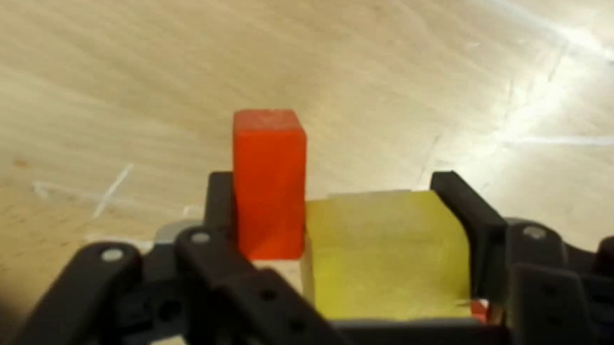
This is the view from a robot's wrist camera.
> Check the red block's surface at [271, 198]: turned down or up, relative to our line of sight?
Down.
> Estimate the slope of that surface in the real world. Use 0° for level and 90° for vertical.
7°.
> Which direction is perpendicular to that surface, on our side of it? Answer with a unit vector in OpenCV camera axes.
(0.19, 0.13, -0.97)
